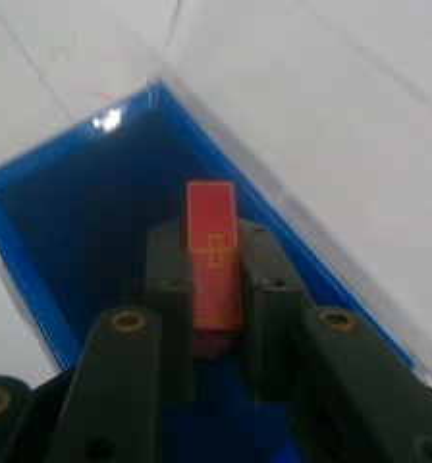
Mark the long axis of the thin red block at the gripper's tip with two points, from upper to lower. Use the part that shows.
(208, 181) and (221, 355)
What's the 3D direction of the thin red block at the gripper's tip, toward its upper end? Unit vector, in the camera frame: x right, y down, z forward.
[-0.07, -0.91, 0.41]
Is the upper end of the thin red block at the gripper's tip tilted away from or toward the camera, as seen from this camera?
Away.
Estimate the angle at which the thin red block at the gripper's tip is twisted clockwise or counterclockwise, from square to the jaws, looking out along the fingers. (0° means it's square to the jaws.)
2° counterclockwise.
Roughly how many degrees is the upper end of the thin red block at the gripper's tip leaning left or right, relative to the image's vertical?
4° left.
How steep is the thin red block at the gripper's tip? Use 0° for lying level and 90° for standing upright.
1°.
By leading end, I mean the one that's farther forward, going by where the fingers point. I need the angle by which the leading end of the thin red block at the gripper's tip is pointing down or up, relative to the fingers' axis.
48° up.
